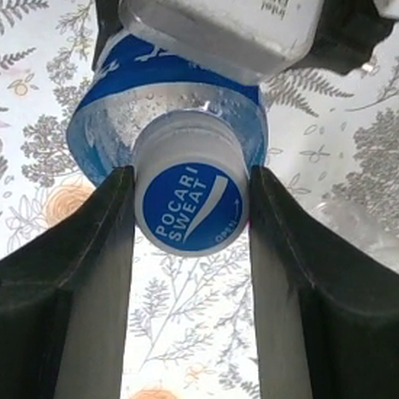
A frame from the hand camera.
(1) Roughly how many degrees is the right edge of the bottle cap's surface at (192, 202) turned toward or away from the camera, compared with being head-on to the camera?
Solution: 2° away.
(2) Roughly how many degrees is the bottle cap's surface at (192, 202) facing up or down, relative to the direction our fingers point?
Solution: 32° up.
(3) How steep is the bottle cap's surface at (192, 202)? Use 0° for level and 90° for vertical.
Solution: 7°.
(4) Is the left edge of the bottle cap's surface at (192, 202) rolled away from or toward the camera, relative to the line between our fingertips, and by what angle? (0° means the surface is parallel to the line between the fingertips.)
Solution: 3° toward.
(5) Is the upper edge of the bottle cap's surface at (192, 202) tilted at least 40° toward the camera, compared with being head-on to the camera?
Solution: No.
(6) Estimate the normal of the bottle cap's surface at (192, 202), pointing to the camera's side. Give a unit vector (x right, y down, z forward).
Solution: [0.04, 0.46, -0.89]
